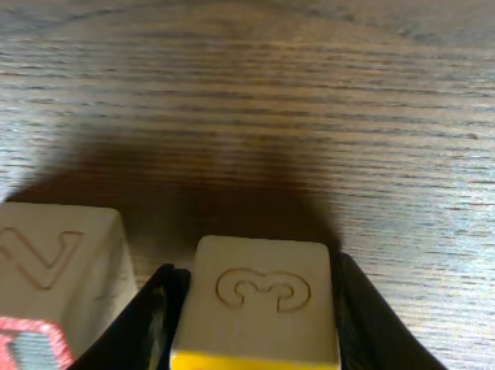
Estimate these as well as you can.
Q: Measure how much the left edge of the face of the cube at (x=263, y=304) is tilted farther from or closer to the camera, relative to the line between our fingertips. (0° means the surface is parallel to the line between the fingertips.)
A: 2° farther
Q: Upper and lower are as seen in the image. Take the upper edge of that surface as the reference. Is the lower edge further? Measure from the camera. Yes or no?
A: No
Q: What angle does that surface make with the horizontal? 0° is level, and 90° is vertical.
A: 83°
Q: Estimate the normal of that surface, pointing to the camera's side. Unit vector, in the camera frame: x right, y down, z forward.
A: x=-0.01, y=-0.75, z=-0.66
